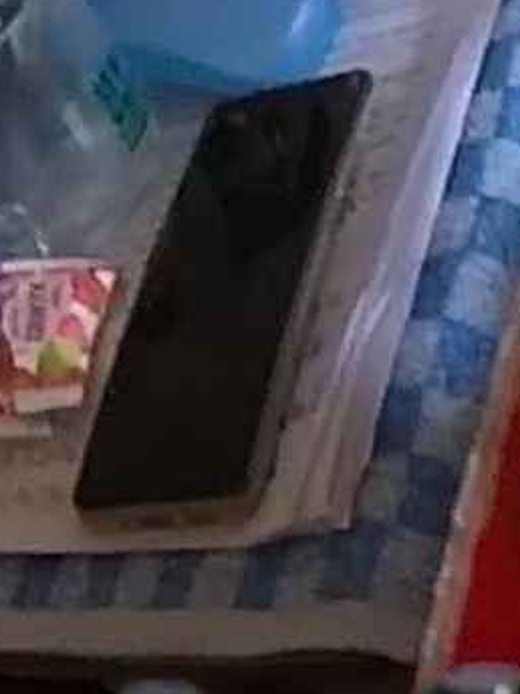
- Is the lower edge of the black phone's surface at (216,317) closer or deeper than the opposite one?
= Closer.
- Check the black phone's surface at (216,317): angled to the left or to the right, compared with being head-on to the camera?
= Left.
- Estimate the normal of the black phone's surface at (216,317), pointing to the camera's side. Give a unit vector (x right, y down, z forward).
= x=-0.52, y=-0.58, z=-0.63
